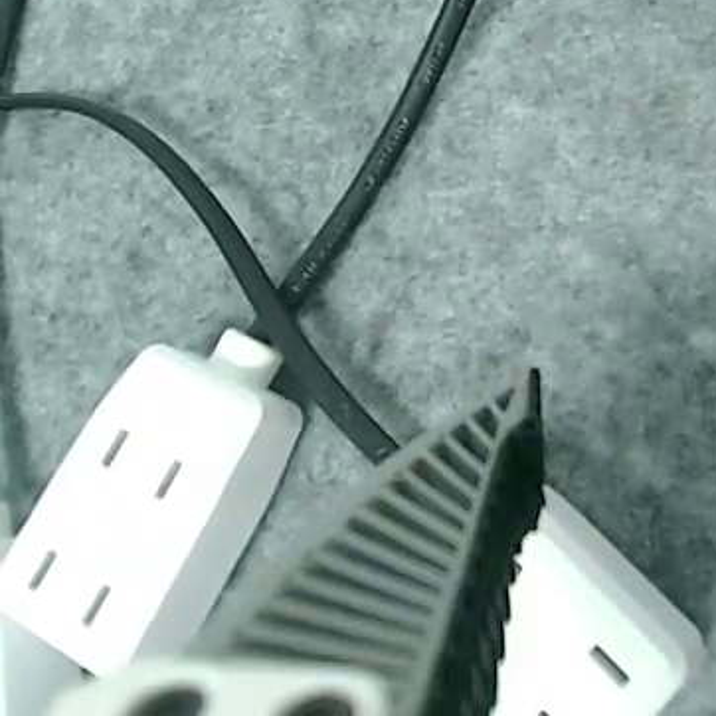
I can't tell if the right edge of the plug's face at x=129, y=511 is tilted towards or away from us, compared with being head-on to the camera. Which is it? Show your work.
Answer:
Normal (right, down, forward): x=-0.36, y=-0.19, z=-0.91
Result: Towards us.
